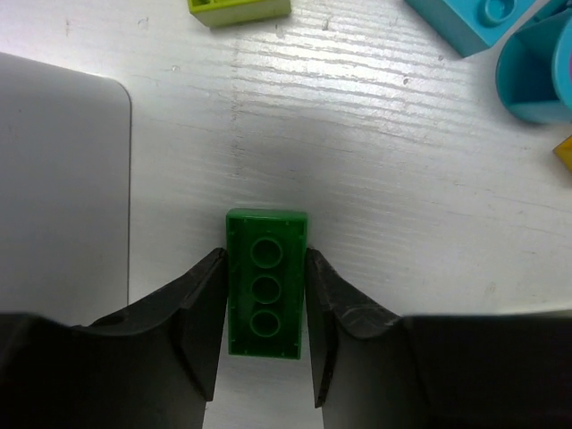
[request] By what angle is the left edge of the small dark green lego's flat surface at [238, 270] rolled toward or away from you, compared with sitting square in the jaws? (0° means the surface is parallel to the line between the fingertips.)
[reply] 6° away
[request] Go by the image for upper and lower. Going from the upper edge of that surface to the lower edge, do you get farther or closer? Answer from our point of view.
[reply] farther
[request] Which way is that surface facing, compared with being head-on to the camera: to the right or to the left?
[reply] left
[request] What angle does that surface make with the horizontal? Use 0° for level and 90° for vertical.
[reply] 4°
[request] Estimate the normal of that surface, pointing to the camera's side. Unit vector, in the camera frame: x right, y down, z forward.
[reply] x=-0.09, y=0.21, z=-0.97
